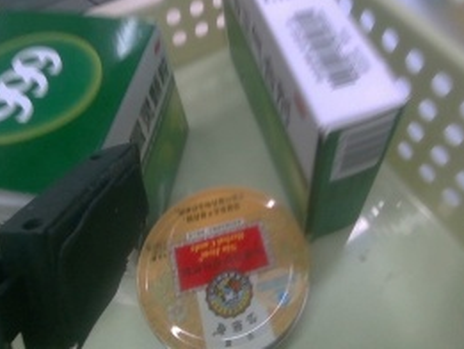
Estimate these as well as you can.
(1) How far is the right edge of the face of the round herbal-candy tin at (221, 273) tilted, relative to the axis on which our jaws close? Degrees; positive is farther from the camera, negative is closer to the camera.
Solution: 0
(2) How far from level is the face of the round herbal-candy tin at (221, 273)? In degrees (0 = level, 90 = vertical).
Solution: 1 degree
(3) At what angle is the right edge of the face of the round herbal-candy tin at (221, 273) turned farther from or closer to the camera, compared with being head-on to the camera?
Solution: closer by 6 degrees
